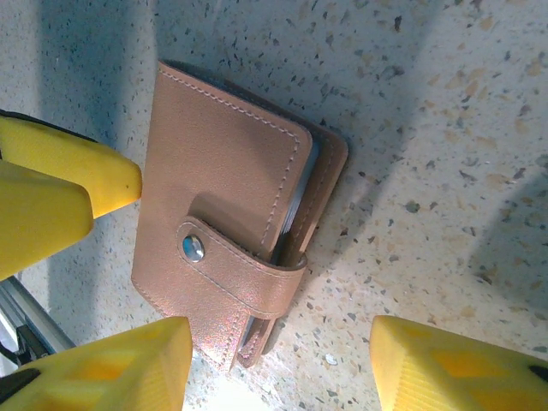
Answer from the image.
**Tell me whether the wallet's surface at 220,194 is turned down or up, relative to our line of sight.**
Down

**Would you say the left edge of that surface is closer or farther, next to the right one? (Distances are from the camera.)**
Farther

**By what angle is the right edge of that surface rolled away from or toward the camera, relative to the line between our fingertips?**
34° toward the camera

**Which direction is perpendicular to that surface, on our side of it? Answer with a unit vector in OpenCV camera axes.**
(-0.57, 0.18, -0.80)

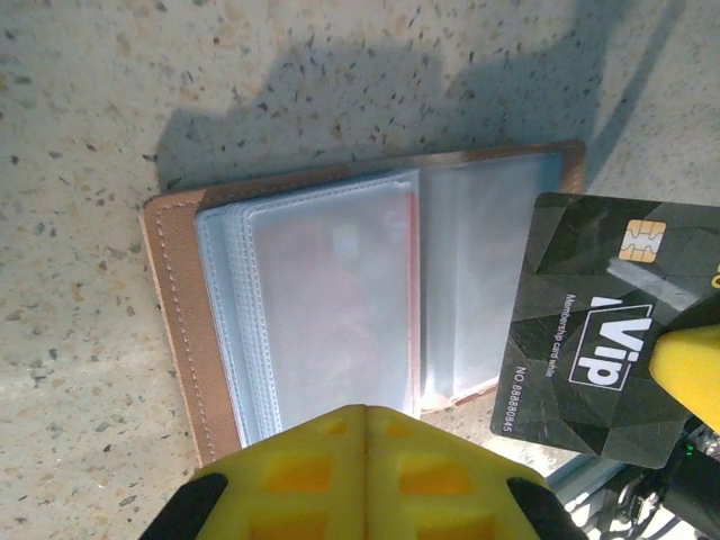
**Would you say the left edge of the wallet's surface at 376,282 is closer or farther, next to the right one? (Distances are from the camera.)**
Closer

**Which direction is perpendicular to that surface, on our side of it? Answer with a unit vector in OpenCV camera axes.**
(0.54, 0.29, -0.79)

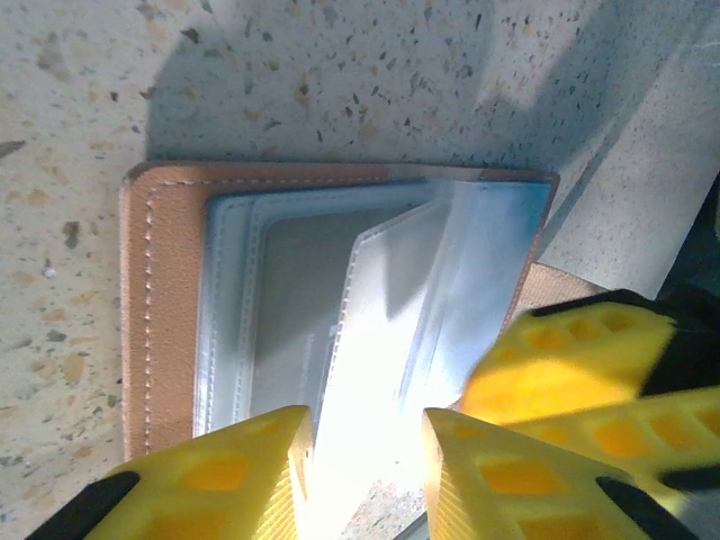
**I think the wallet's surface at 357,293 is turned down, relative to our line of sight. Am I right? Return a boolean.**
True

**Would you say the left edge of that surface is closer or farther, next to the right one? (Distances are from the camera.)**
Closer

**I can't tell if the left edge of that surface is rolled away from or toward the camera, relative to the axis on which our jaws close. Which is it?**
Toward the camera

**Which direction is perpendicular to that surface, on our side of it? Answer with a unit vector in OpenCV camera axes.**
(0.71, 0.38, -0.59)

